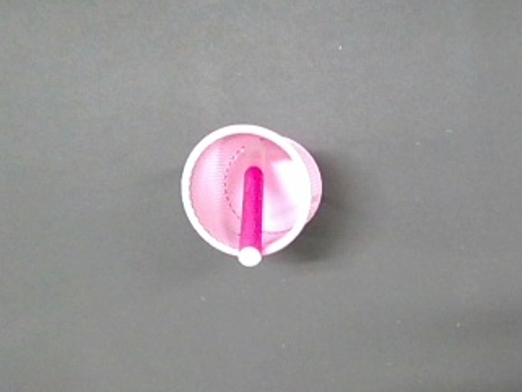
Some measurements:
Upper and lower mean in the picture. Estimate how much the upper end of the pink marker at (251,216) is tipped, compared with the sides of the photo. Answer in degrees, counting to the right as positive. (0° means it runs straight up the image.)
3
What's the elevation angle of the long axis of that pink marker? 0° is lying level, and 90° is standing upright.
53°.
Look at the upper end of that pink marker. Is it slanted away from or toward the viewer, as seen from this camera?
Away from the viewer.
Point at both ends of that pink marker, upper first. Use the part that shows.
(254,166) and (249,266)
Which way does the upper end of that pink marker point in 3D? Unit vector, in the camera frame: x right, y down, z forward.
[0.04, -0.64, 0.77]
